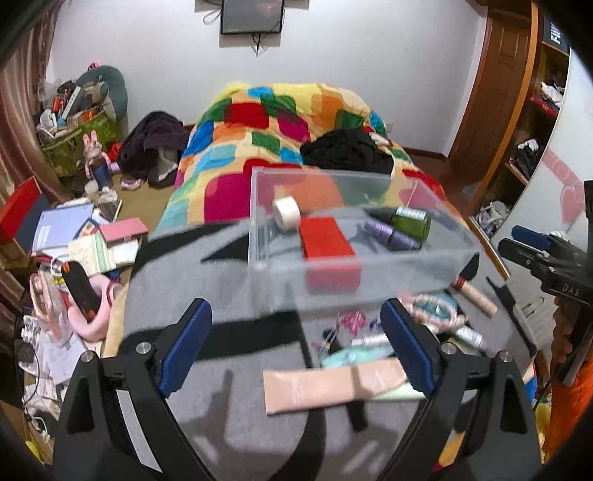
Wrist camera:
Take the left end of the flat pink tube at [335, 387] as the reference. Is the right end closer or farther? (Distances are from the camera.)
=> farther
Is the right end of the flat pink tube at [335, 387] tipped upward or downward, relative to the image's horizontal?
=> up
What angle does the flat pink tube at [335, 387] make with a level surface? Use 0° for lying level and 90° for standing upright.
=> 4°
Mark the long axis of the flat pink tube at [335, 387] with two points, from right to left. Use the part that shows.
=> [405, 370] and [264, 394]
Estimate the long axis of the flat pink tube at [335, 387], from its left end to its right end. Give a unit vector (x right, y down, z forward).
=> x=0.98, y=0.03, z=0.21
